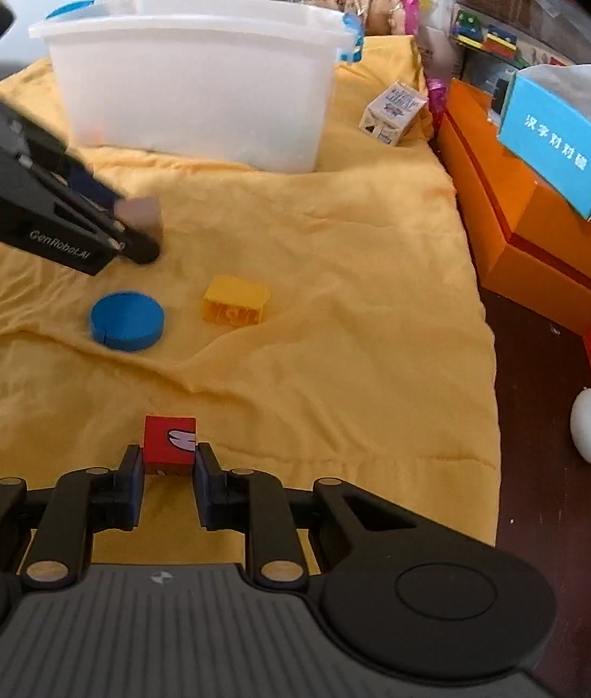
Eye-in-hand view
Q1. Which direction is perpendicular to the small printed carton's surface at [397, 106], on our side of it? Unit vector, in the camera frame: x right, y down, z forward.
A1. x=0.21, y=-0.35, z=-0.91

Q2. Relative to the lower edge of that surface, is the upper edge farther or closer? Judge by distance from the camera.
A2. Farther.

